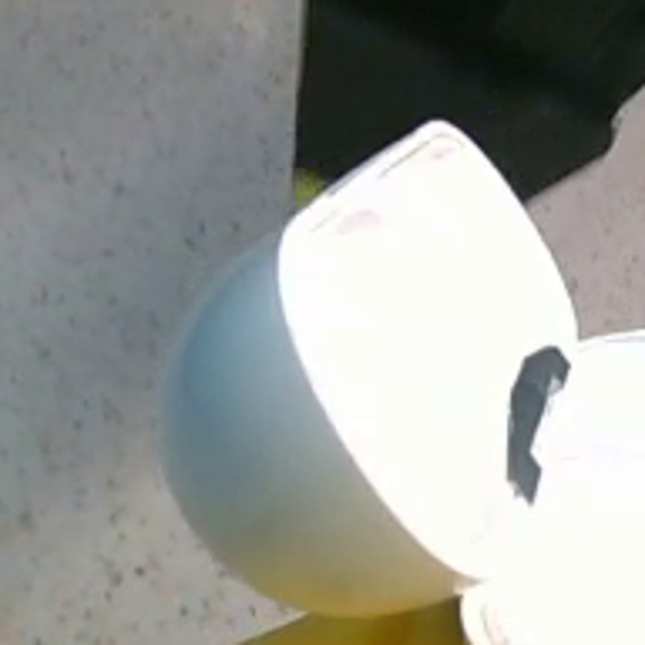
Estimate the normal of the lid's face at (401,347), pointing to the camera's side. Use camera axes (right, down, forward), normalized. x=0.80, y=-0.47, z=-0.38
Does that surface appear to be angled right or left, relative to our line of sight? right
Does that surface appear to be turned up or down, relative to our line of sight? up
